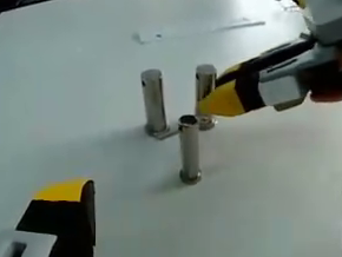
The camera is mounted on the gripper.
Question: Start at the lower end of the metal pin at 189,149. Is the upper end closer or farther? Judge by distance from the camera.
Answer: Closer

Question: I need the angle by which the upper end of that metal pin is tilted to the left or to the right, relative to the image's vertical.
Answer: Left by 2°

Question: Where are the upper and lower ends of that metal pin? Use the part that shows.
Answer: 188,114 and 190,184

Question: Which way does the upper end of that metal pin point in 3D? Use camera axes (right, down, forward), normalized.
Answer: x=-0.05, y=-0.75, z=-0.65

